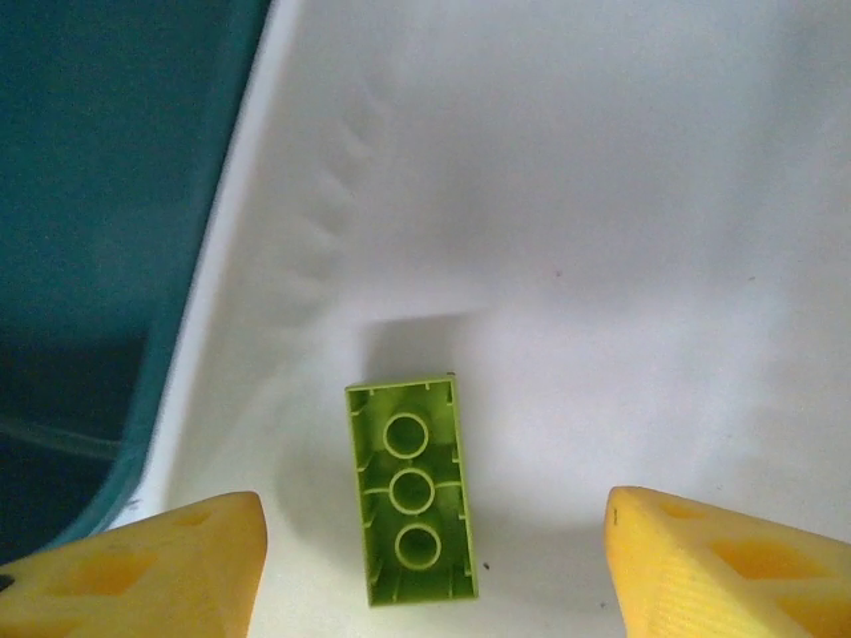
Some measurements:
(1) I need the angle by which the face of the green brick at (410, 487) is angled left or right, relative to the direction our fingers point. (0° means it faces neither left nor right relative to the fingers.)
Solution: 3 degrees left
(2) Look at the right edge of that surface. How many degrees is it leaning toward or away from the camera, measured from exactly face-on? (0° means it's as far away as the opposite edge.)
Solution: 5 degrees toward
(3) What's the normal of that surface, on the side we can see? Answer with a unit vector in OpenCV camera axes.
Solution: [-0.05, -0.01, -1.00]
